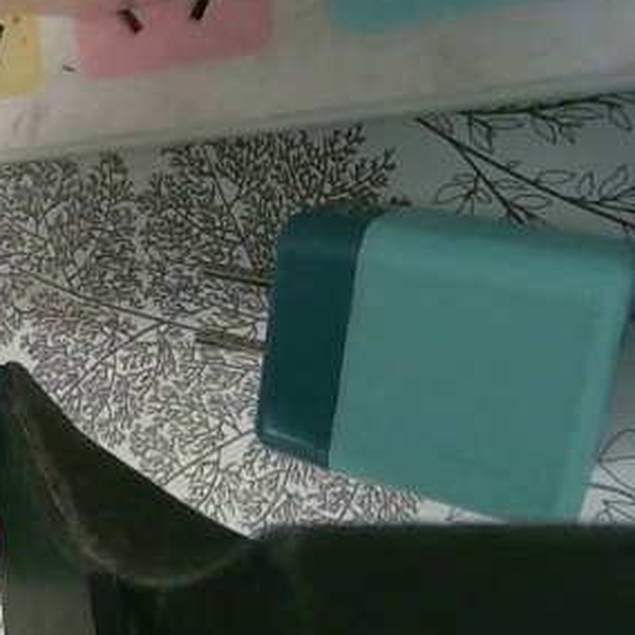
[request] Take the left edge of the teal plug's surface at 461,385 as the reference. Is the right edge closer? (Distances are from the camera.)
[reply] Yes.
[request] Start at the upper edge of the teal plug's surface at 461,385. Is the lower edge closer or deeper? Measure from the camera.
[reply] Deeper.
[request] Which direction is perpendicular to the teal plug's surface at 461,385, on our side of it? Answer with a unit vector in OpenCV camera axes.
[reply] x=-0.31, y=0.22, z=-0.92
